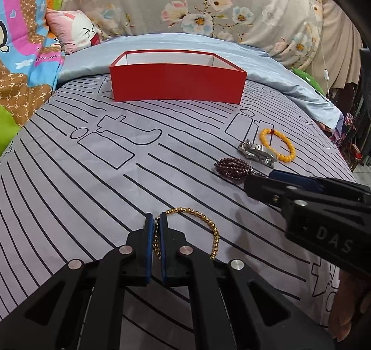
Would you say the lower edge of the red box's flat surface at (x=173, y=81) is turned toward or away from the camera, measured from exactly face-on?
Away from the camera
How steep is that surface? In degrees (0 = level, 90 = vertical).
89°
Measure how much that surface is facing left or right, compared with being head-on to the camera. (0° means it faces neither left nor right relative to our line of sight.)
7° right
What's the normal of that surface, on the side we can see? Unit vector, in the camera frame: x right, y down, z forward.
x=0.13, y=0.79, z=-0.60
